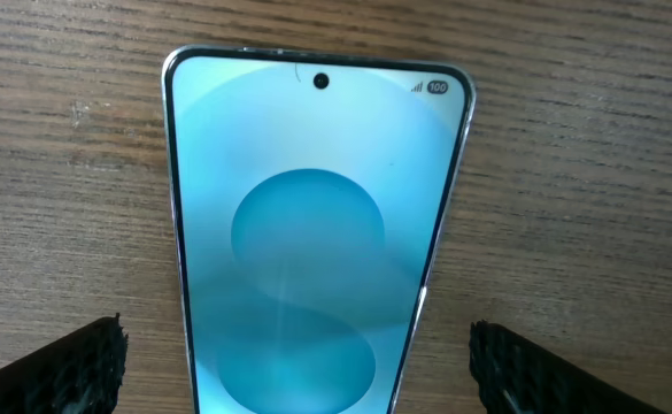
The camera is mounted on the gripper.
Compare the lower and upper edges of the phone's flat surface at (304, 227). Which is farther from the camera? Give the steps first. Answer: Normal (right, down, forward): x=0.11, y=0.42, z=-0.90
Result: lower
